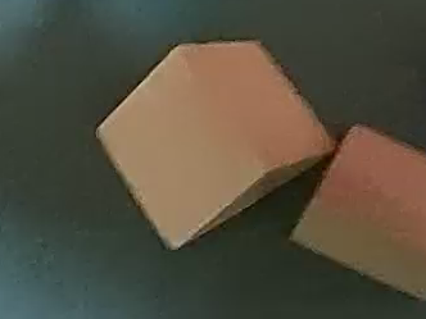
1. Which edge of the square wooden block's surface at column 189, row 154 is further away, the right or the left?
The left edge.
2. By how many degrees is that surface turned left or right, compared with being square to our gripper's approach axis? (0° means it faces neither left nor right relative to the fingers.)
39° left.
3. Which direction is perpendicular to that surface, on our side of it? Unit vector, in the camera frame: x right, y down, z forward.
[-0.57, 0.17, -0.80]
